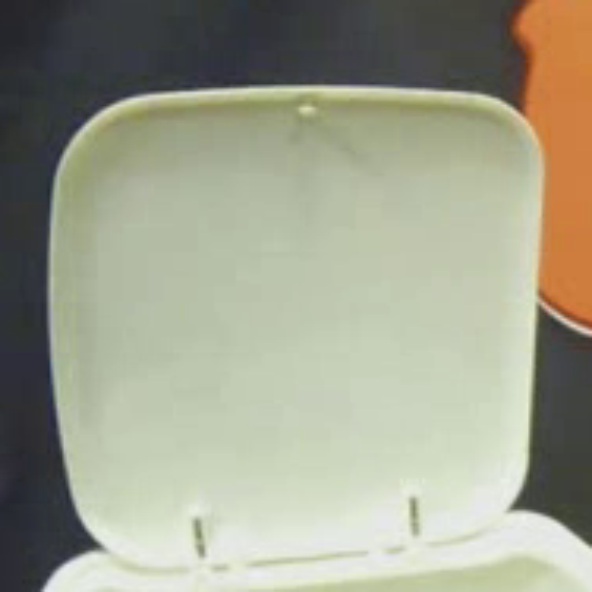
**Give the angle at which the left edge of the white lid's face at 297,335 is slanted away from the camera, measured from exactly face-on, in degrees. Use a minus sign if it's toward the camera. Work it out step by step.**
Normal (right, down, forward): [0.01, 0.03, -1.00]
Result: -1

